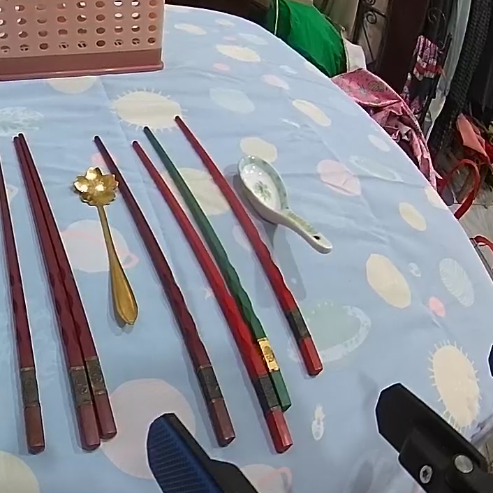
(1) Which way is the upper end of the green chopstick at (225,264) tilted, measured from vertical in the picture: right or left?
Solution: Left
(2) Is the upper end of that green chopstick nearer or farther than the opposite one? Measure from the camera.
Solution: Farther
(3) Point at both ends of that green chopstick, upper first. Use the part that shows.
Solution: (143,128) and (287,409)
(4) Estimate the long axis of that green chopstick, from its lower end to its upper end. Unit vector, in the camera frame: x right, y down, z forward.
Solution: (-0.44, -0.72, 0.54)
